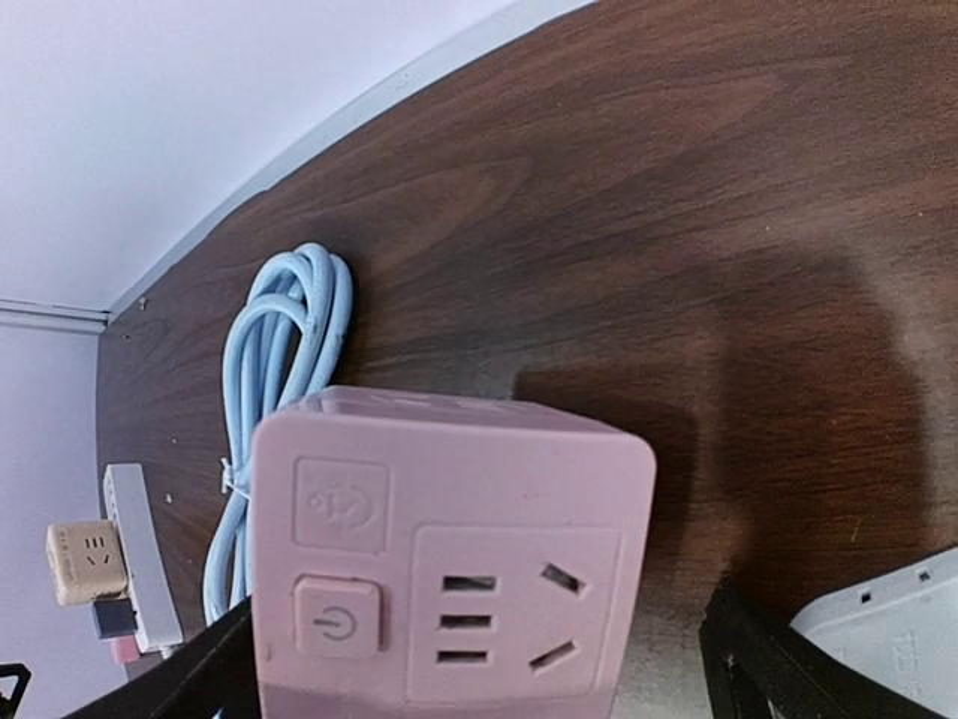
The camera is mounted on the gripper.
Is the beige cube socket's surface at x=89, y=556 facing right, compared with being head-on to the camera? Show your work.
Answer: Normal (right, down, forward): x=0.70, y=-0.59, z=-0.40
Result: yes
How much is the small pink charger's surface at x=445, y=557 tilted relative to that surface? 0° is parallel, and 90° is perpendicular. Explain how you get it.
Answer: Normal (right, down, forward): x=0.16, y=-0.03, z=-0.99
Other normal: x=0.70, y=-0.59, z=-0.40
Result: 58 degrees
